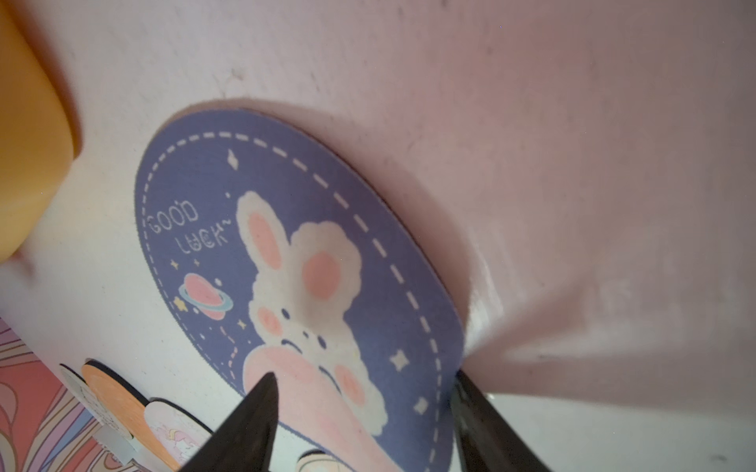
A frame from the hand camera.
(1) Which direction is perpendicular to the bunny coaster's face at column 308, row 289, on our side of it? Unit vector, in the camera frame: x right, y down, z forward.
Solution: x=-0.36, y=0.44, z=-0.82
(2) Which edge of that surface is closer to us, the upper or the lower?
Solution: The upper edge.
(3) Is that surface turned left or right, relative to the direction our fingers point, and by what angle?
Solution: Left by 22 deg.
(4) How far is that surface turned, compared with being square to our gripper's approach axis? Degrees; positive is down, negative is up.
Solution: 2
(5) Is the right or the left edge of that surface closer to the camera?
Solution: The right edge.
